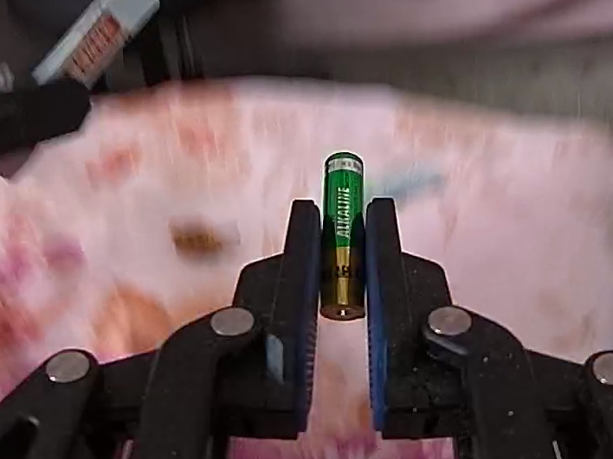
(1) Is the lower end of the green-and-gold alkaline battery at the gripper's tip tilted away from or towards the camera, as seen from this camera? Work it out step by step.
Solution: Ends: lower (339, 320); upper (346, 151)
Axis, upper to lower (right, down, forward): (-0.07, 0.91, -0.42)
Result: Towards
